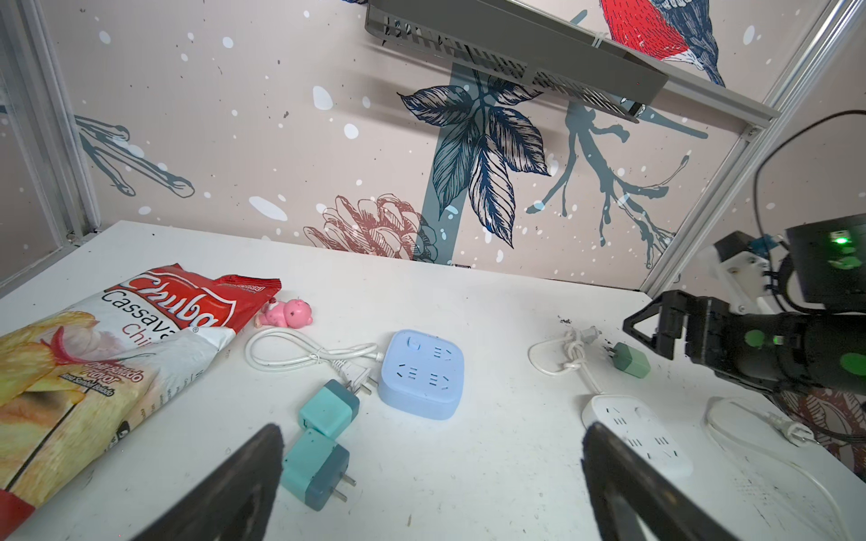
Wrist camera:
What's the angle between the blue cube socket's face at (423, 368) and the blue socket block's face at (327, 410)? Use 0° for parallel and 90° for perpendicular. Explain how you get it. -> Normal (right, down, forward): (0.24, -0.83, -0.50)
Other normal: (0.24, -0.79, -0.56)
Result: 4 degrees.
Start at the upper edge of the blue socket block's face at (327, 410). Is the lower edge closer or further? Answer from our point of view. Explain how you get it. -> Normal (right, down, forward): (0.24, -0.79, -0.56)
Result: Closer.
